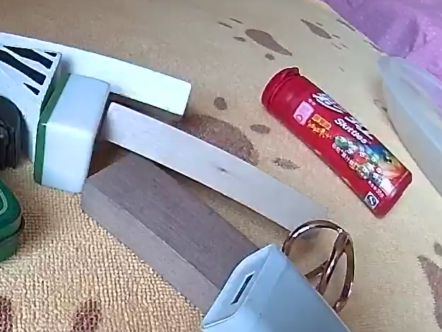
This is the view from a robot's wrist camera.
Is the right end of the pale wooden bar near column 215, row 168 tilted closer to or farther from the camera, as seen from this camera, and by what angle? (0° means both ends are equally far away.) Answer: Farther from the camera by 4 degrees
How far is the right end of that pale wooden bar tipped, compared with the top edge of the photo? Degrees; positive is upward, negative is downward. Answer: -27
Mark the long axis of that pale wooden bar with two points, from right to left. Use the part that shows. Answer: column 320, row 228 and column 104, row 117
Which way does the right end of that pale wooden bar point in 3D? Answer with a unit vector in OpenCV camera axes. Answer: [0.90, 0.43, 0.07]
